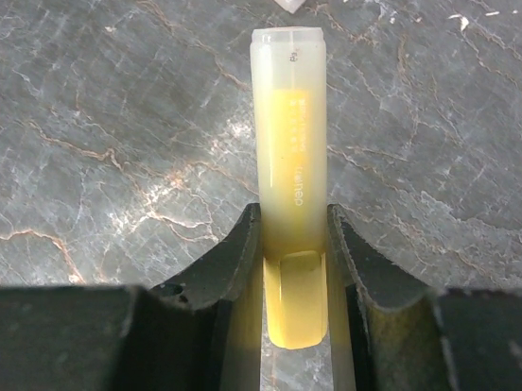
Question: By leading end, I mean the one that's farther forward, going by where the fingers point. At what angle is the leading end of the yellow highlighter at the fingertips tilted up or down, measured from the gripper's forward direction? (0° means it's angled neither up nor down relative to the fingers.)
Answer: up by 57 degrees

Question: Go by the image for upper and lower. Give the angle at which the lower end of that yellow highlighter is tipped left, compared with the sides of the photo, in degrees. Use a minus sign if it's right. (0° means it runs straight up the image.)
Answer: -3

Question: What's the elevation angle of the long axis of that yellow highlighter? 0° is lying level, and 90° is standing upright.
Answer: 20 degrees

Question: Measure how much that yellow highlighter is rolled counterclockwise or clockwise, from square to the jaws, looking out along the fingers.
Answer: counterclockwise by 3 degrees

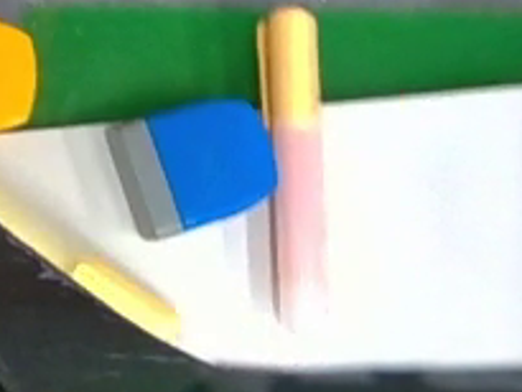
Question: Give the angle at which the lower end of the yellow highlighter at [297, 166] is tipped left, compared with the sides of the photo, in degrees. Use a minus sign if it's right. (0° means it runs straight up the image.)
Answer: -2

